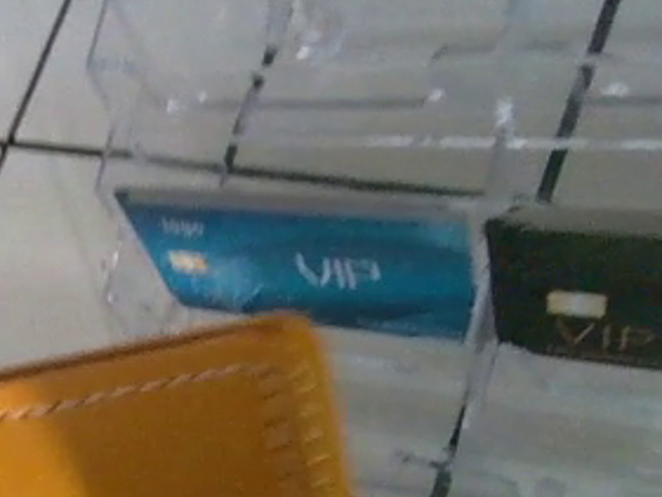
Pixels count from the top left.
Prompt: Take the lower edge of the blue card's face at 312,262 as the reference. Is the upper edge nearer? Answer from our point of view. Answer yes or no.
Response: yes

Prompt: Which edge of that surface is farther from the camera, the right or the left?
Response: the left edge

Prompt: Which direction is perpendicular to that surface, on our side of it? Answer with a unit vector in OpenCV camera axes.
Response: x=-0.27, y=0.80, z=-0.54

